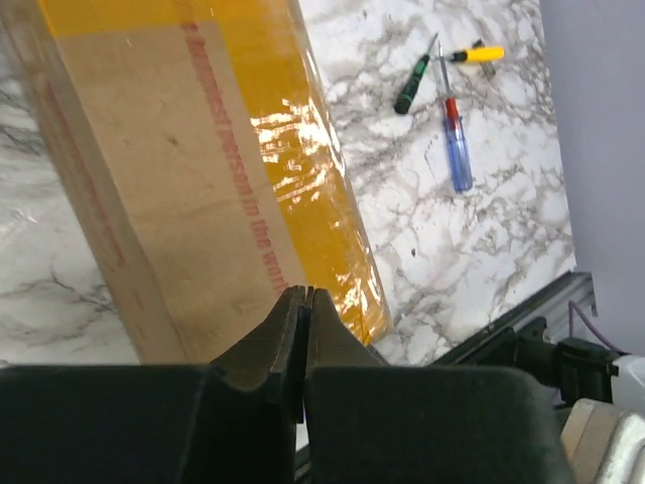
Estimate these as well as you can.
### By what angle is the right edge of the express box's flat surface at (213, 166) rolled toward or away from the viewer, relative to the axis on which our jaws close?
36 degrees away

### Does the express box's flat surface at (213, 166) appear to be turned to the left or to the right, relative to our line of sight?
right

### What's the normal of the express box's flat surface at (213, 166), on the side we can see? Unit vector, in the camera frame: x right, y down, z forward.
x=0.58, y=-0.04, z=-0.81

